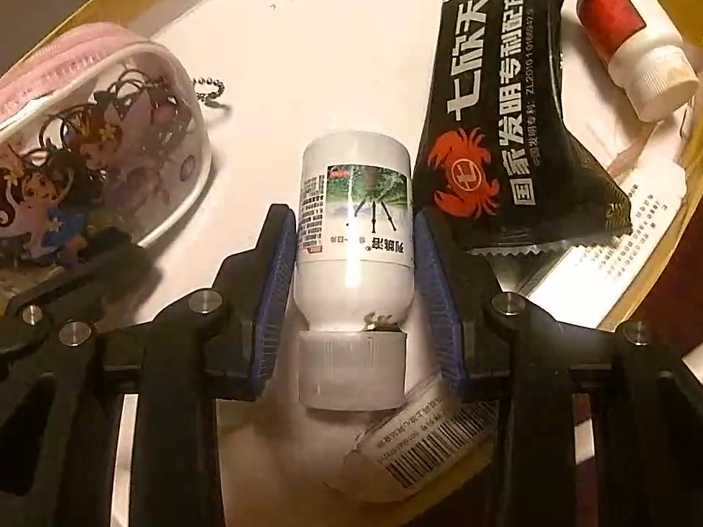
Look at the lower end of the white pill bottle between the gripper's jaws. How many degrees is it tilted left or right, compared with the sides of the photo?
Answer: 1 degree left
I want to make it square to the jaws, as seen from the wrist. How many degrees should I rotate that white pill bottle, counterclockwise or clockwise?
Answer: turn it 1 degree counterclockwise
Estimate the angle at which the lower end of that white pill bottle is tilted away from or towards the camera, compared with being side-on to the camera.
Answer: 2 degrees towards
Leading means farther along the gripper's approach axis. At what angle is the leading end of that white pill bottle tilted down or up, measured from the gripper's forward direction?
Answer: 51 degrees up
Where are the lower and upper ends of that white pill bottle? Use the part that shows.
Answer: x=352, y=413 and x=354, y=130
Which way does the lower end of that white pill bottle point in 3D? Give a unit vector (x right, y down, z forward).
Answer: x=-0.01, y=1.00, z=-0.06
